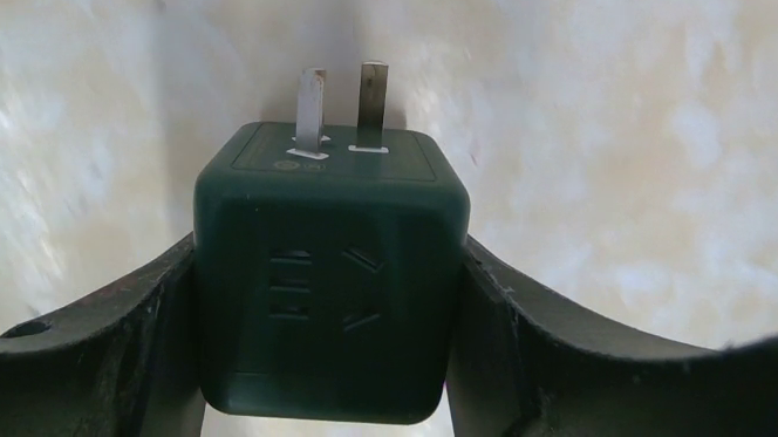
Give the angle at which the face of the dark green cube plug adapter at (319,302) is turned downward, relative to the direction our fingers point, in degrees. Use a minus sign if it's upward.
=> -35
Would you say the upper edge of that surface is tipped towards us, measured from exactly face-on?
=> Yes.
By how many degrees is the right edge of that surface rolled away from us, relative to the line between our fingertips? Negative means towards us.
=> -1
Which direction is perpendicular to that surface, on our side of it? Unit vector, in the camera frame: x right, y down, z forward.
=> (0.08, 0.37, -0.93)
